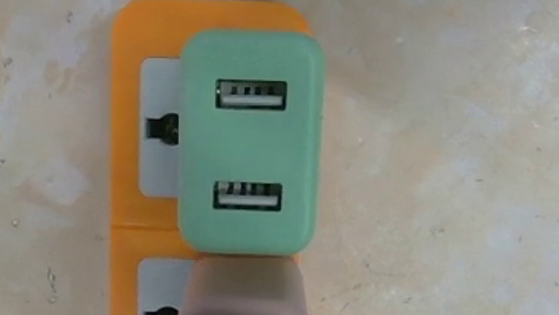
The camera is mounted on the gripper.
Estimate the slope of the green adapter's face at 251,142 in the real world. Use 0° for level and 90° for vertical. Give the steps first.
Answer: Normal (right, down, forward): [0.03, 0.09, -1.00]
Up: [0.04, 0.08, -1.00]
Result: 0°
